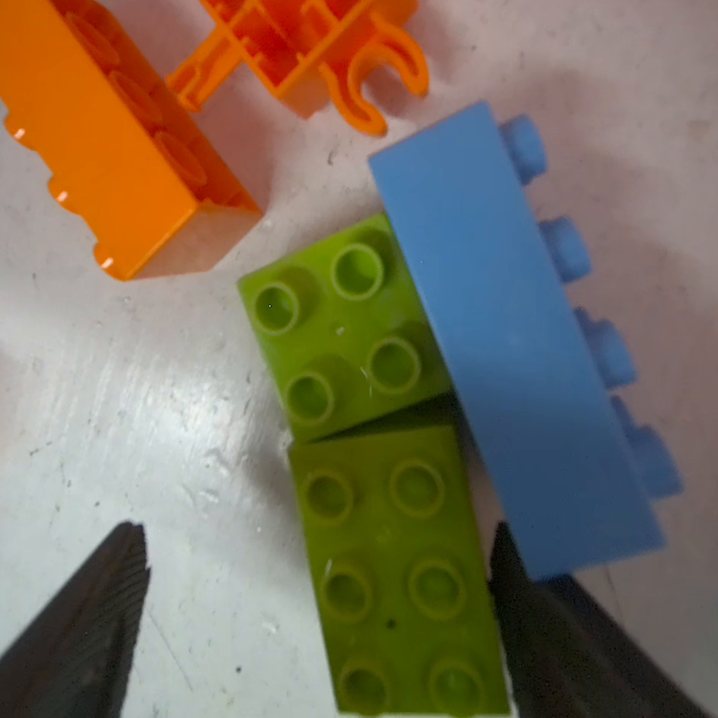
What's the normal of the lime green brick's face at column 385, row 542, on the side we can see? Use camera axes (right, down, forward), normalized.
(-0.15, 0.17, -0.97)
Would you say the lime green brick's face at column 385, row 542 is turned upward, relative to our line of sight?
No
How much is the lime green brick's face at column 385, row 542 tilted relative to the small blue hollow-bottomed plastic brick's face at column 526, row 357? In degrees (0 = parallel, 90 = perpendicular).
2 deg
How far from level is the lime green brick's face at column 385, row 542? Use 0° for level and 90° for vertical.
3 deg
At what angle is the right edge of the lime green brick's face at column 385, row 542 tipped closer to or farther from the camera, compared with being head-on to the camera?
7 deg closer
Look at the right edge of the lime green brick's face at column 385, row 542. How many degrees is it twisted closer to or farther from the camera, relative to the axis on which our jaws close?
14 deg closer
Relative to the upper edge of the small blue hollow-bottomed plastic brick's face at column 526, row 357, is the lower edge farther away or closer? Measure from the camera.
Farther away
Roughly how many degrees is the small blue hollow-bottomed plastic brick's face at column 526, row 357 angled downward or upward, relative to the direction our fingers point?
25 deg up
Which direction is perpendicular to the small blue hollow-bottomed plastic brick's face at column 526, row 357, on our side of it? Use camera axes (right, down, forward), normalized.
(-0.17, 0.20, -0.96)
